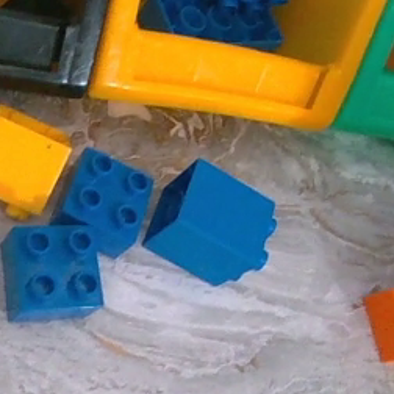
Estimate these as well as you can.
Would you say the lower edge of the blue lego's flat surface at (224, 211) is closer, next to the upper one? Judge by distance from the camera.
yes
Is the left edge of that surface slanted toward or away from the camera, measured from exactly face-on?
toward
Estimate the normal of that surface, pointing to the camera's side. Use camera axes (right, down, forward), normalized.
[0.51, -0.38, -0.77]
